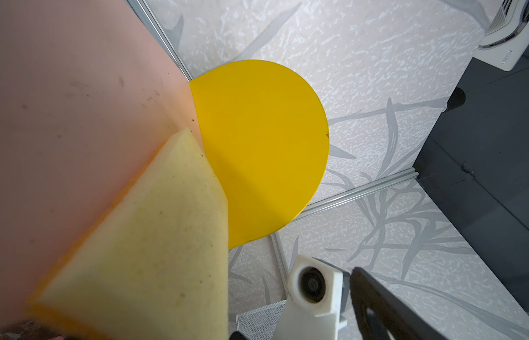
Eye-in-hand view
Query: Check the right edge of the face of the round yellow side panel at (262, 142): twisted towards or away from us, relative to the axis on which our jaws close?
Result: towards
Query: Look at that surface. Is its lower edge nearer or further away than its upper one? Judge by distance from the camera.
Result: nearer
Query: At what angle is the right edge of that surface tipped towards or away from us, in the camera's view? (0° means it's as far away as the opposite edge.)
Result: towards by 12 deg
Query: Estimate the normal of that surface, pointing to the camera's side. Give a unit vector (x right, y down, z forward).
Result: (-0.19, -0.24, -0.95)
